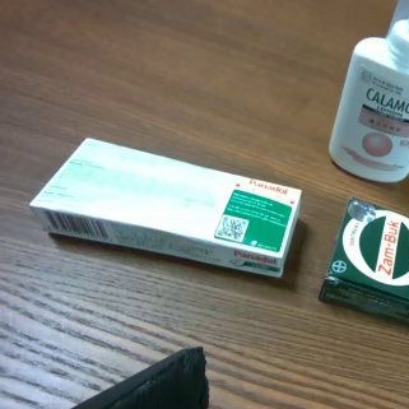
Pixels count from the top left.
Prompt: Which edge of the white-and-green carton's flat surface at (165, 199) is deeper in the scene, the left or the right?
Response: The left edge

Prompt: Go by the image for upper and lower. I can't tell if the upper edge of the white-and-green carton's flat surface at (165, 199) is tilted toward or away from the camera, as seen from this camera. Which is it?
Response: Away from the camera

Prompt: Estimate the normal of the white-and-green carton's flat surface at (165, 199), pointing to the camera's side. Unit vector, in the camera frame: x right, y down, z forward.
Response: x=-0.08, y=-0.62, z=-0.78

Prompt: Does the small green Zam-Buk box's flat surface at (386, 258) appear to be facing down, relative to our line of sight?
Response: No

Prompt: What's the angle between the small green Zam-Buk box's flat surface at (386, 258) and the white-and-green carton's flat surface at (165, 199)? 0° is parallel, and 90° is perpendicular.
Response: 5 deg

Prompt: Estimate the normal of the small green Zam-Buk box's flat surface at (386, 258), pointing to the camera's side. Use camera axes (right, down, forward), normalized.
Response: x=-0.01, y=-0.66, z=-0.75

